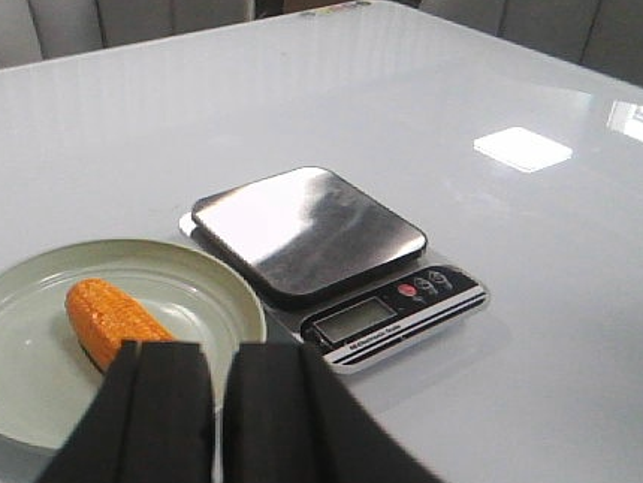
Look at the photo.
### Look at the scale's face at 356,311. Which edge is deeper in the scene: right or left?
Right.

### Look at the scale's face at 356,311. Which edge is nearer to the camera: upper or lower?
Lower.

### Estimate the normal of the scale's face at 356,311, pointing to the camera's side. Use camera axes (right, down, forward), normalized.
(0.16, -0.77, -0.62)

